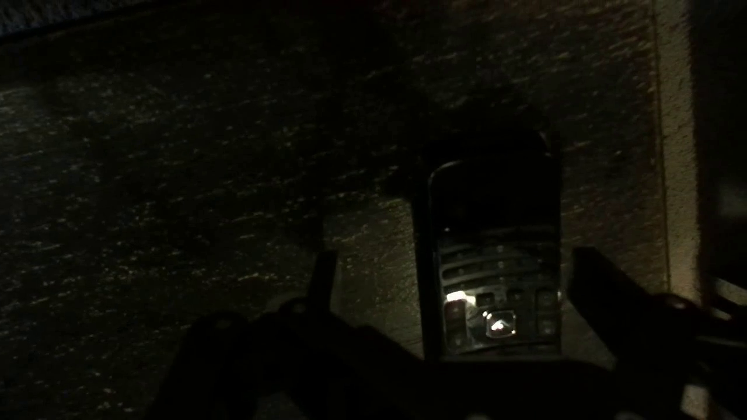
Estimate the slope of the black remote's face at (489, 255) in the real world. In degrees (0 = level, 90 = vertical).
6°
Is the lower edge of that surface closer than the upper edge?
No
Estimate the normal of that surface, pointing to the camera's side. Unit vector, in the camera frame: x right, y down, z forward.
(-0.03, 0.22, -0.98)
